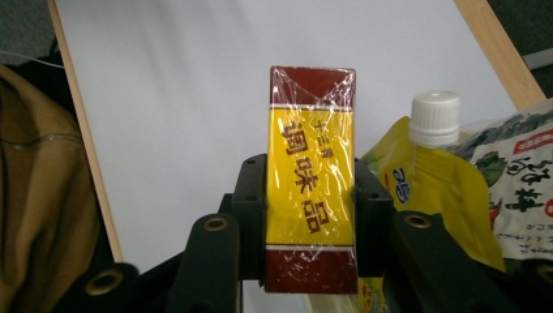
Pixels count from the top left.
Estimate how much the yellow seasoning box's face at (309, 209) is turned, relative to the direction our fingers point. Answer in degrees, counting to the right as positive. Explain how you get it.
Normal (right, down, forward): [-0.02, -0.16, -0.99]
Fingers: [-0.01, -0.31, 0.95]
Result: -2
